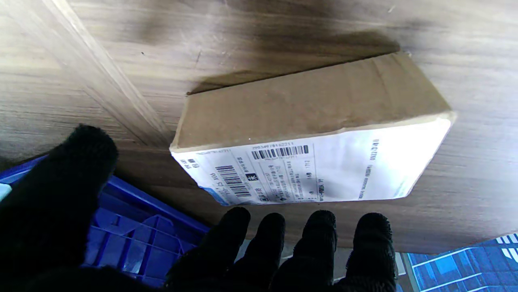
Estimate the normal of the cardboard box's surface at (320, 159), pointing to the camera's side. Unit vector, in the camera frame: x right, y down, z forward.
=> [-0.05, 0.78, -0.62]
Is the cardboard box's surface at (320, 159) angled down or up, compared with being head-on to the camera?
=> down
